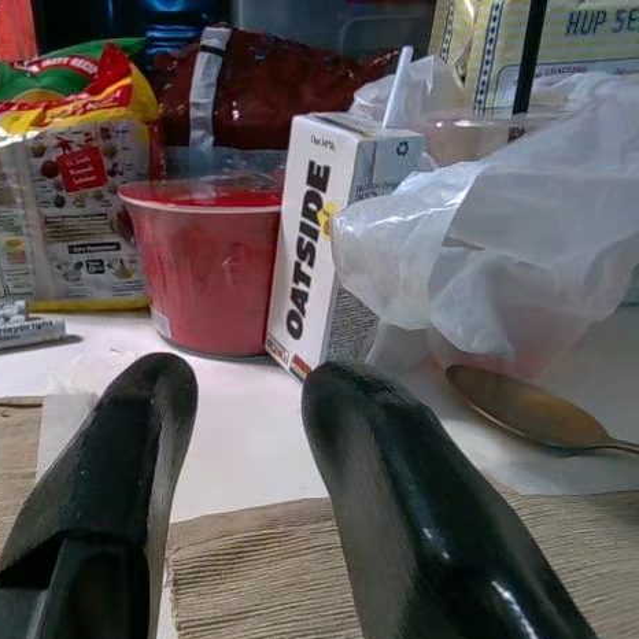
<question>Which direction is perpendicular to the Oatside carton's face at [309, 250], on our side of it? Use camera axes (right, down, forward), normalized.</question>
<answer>(-0.80, 0.19, -0.57)</answer>
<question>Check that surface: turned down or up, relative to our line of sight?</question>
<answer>Down</answer>
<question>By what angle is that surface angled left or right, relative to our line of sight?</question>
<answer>Left by 55 degrees</answer>
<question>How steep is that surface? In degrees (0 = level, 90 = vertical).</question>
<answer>89 degrees</answer>
